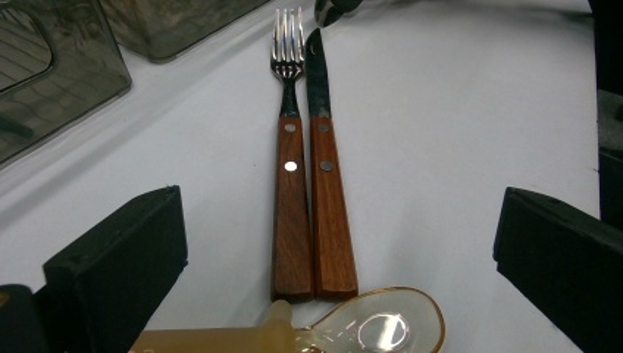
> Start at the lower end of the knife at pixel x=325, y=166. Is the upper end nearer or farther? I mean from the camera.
farther
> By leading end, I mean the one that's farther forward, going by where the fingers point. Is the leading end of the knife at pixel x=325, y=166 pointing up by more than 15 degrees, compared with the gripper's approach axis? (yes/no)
yes
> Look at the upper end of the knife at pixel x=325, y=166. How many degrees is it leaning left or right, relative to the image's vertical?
5 degrees left
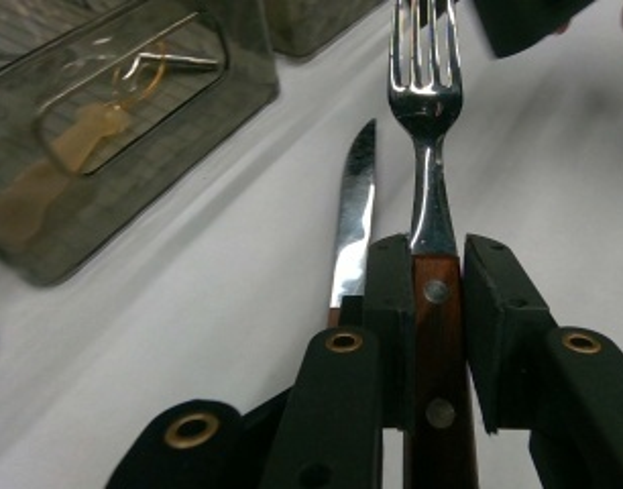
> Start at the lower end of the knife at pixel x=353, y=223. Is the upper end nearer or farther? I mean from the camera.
farther
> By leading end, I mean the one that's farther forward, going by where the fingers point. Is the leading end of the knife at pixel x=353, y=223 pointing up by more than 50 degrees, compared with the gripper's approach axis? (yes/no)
no
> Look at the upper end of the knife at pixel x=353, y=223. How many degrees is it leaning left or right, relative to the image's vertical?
8 degrees right
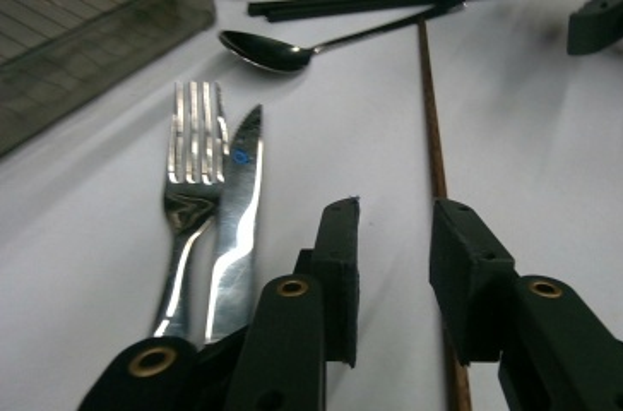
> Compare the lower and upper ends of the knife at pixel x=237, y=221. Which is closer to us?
lower
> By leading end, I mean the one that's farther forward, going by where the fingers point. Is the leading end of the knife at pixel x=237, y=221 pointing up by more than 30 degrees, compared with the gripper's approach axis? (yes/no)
yes
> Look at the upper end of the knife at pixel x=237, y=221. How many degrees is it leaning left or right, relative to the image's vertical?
7 degrees right
